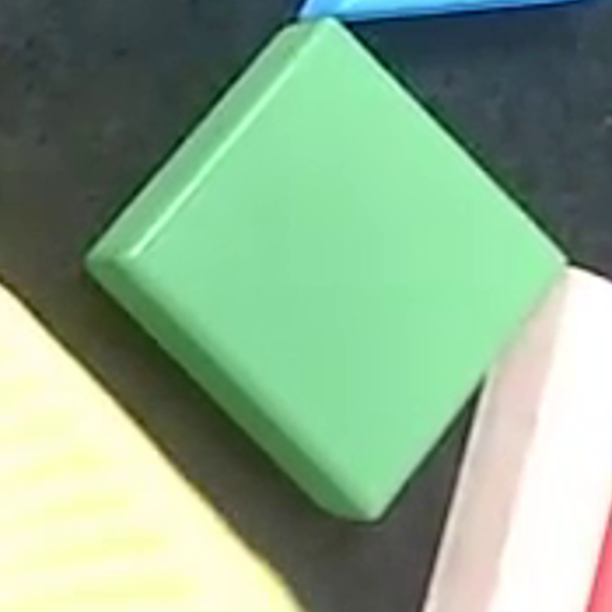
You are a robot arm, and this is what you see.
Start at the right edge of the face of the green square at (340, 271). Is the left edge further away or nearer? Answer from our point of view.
nearer
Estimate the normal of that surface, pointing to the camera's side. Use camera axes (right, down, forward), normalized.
x=0.53, y=0.00, z=-0.85
